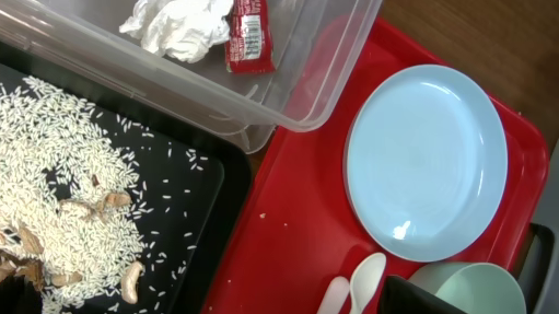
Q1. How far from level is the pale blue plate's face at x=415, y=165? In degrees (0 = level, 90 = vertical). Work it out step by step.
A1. Normal (right, down, forward): (0.42, 0.00, -0.91)
Up: (0.43, -0.01, -0.90)
Result: 1 degree

